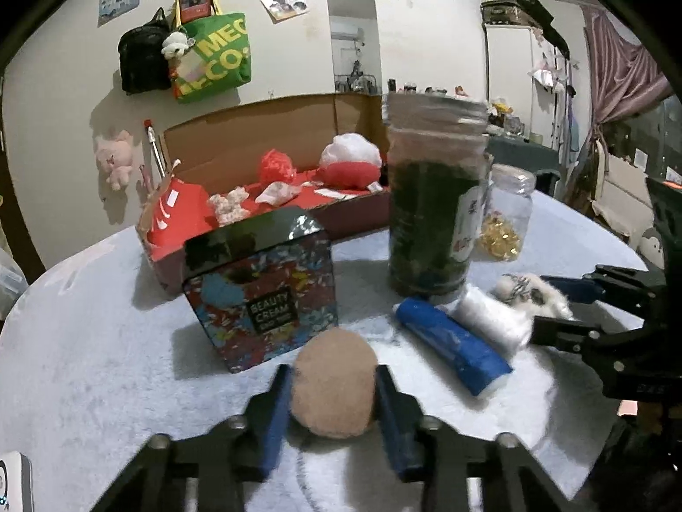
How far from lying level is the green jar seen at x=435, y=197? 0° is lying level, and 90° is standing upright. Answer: 87 degrees
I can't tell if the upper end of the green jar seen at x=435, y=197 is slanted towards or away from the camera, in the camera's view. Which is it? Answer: Towards the camera
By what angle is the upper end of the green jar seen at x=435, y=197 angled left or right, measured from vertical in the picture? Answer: 4 degrees right
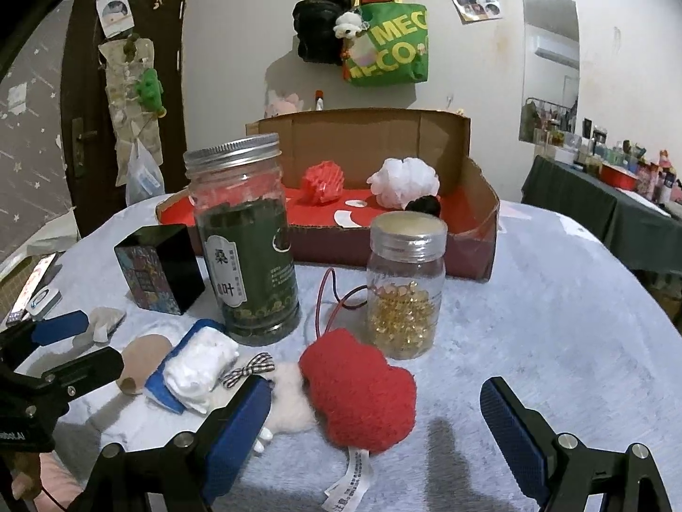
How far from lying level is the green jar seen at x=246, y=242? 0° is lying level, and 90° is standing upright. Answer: 86 degrees
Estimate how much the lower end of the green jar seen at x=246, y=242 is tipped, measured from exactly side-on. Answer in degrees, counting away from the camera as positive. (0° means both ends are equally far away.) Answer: 22
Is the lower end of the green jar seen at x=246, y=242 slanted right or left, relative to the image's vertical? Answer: Right
